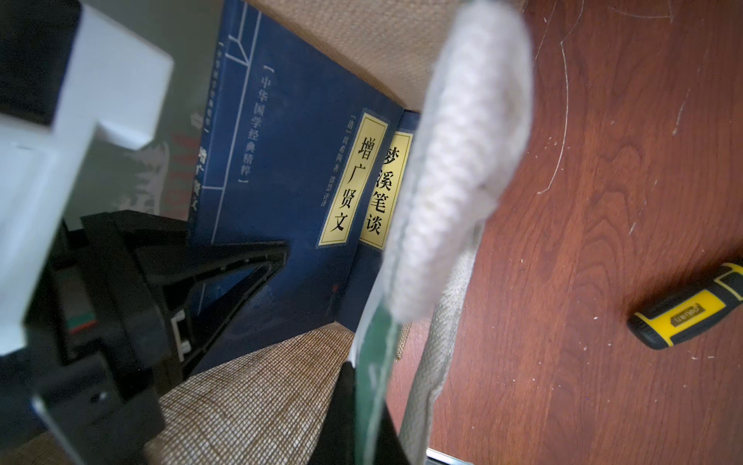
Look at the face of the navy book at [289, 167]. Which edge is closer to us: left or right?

The left edge.

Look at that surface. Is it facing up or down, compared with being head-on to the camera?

Down.

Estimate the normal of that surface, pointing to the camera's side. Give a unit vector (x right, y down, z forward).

[0.70, 0.46, -0.54]

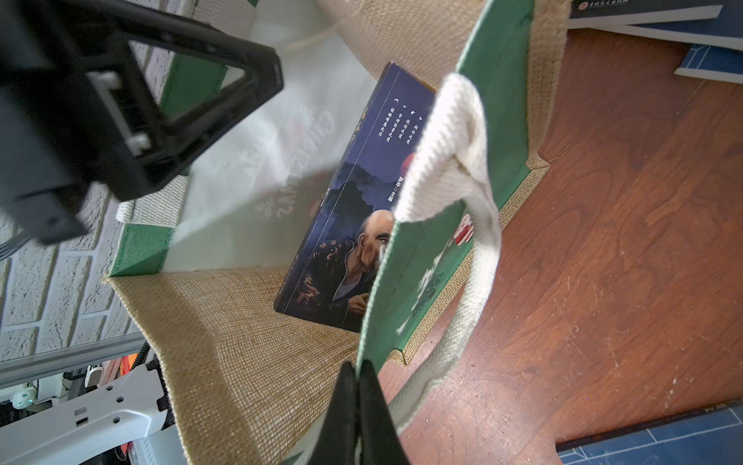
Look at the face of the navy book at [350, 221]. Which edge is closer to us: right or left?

The left edge.

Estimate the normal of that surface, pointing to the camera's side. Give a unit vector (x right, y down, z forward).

[0.34, 0.36, -0.87]

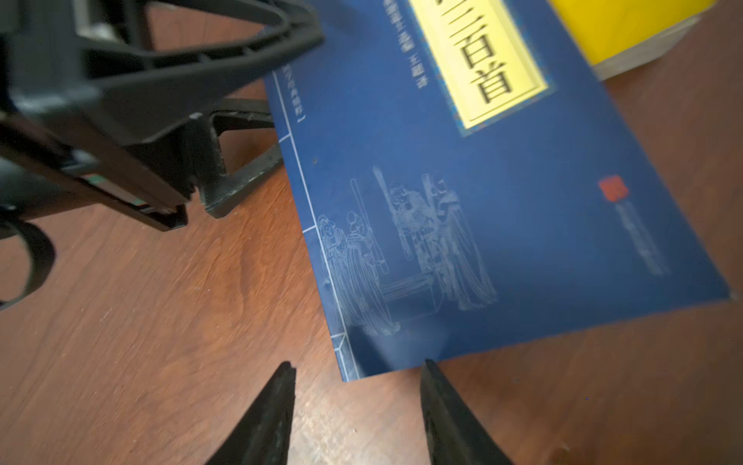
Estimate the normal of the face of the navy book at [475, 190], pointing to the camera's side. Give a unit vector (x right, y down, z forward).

[-0.31, -0.12, -0.94]

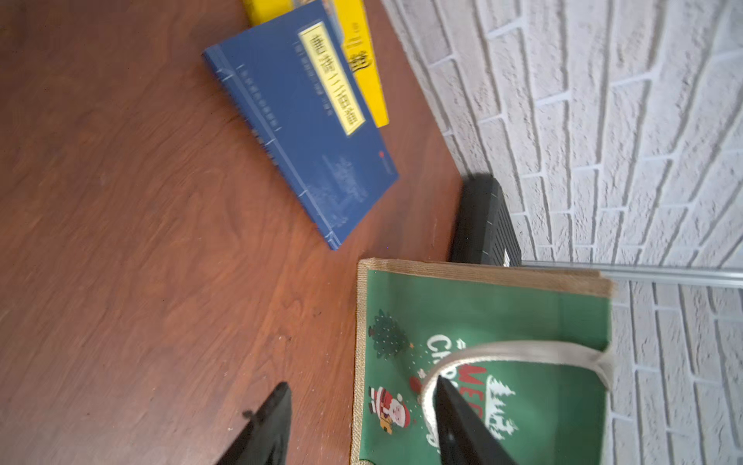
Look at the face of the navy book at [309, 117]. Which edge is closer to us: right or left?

The left edge.

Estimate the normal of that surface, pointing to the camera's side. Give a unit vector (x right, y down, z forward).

[0.76, 0.05, -0.65]

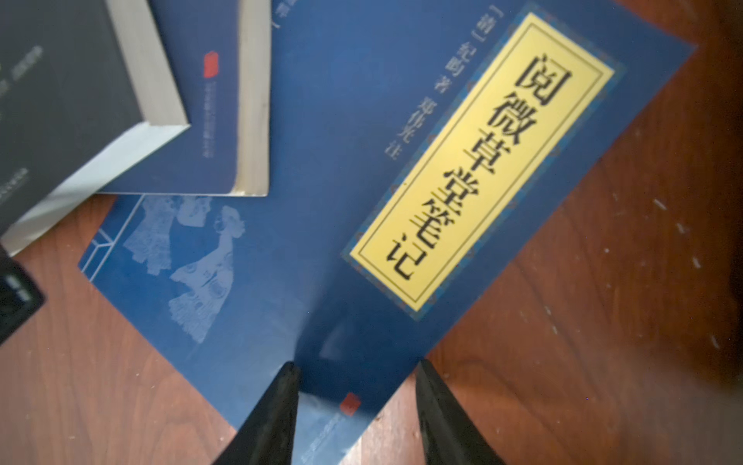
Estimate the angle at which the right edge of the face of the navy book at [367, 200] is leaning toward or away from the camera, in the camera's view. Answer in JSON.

{"direction": "toward", "degrees": 6}

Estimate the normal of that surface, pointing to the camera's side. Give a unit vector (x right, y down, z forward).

[-0.10, 0.07, -0.99]

